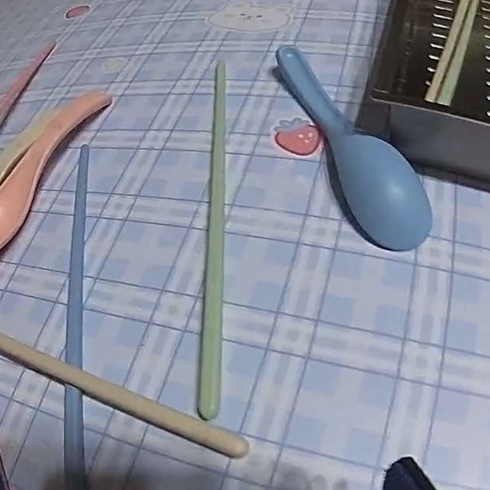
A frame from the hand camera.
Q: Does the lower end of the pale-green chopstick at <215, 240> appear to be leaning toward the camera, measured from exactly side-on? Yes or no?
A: yes
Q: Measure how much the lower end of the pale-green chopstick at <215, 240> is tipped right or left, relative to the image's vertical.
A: 2° left
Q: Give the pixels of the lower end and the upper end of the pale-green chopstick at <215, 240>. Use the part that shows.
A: <208, 420> and <220, 60>
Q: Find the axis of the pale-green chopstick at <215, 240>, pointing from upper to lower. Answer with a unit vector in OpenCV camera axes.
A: (0.00, 0.80, -0.59)
